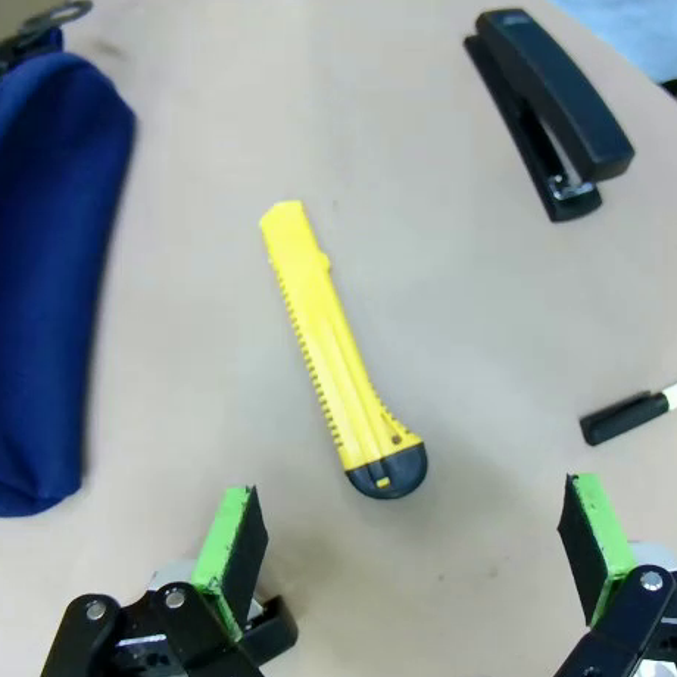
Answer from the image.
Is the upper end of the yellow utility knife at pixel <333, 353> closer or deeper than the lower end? deeper
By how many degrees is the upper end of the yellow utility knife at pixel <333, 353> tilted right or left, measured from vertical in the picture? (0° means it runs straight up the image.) 21 degrees left
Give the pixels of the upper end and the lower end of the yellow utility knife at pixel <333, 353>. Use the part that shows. <276, 204> and <392, 500>
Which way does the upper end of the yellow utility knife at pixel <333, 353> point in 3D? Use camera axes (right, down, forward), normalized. x=-0.36, y=-0.91, z=0.19
